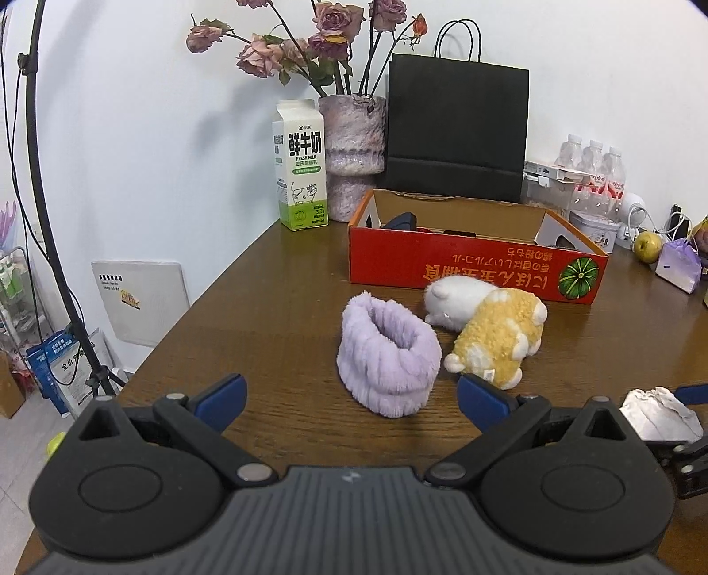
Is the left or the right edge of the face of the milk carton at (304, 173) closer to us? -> left
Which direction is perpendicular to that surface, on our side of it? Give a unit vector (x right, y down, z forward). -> x=0.46, y=0.41, z=-0.79
